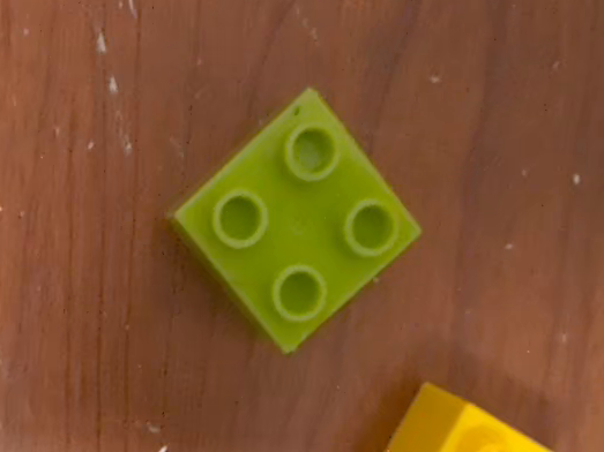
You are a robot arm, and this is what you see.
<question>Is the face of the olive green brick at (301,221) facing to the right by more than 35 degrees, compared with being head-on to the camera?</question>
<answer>no</answer>
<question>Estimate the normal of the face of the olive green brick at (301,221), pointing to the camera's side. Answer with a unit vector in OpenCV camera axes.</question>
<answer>x=0.27, y=0.01, z=-0.96</answer>
